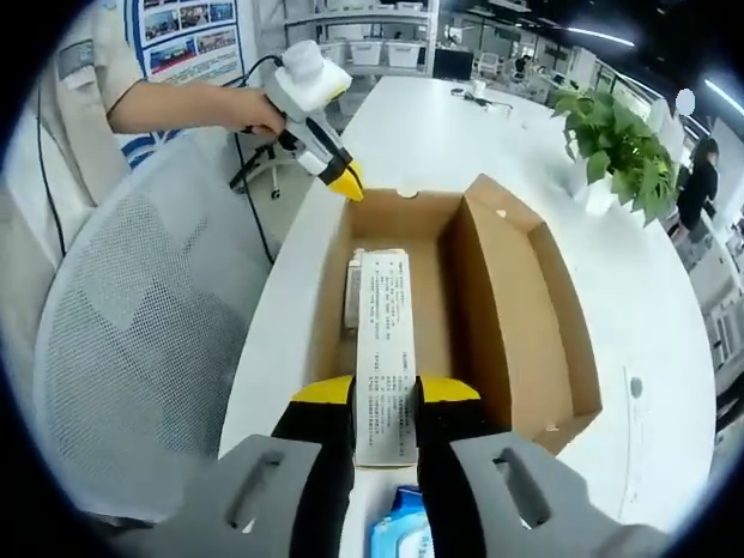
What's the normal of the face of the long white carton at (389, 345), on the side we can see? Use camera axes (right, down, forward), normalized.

[-0.07, -0.59, -0.80]

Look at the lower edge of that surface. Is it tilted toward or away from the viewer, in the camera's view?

Toward

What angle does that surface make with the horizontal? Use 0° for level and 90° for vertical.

4°

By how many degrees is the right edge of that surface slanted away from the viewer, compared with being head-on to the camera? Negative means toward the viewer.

-1

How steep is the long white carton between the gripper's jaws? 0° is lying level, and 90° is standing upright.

3°

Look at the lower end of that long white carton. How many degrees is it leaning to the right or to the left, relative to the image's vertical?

Left by 1°

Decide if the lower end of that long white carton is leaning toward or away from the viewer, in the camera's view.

Toward

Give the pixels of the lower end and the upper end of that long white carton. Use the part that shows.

(383, 468) and (388, 249)

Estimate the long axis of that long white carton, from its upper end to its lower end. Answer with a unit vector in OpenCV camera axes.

[-0.05, 0.80, -0.60]

